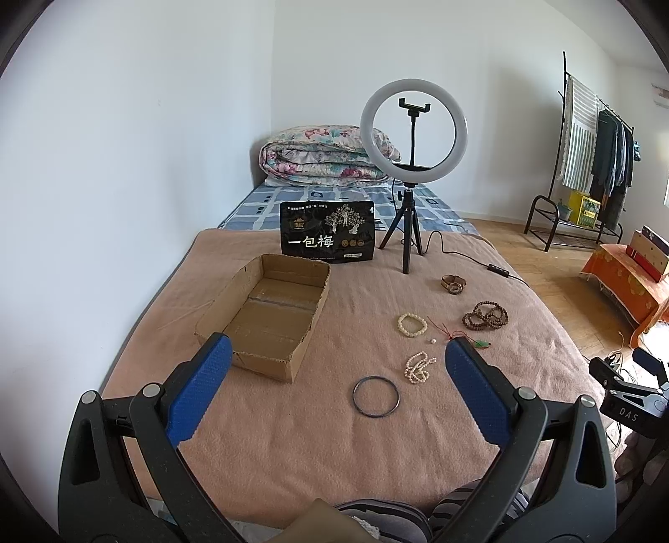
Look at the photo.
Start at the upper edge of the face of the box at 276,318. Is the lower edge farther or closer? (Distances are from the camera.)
closer
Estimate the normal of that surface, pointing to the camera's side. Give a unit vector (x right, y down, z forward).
(0.03, -0.83, -0.56)
